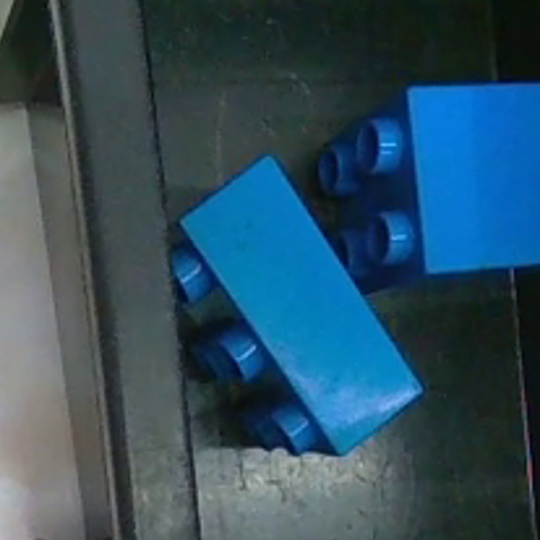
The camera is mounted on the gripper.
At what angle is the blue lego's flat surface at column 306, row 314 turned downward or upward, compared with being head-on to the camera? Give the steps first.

Normal (right, down, forward): (0.31, -0.12, -0.94)
Result: 5 deg up

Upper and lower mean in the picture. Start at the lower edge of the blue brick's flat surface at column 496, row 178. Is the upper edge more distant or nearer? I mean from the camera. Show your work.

Normal (right, down, forward): (0.36, -0.18, -0.91)
Result: more distant

